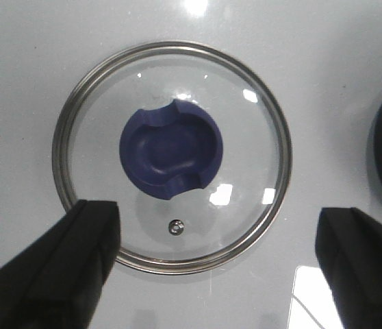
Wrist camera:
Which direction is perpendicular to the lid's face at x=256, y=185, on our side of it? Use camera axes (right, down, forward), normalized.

[-0.02, -0.05, -1.00]

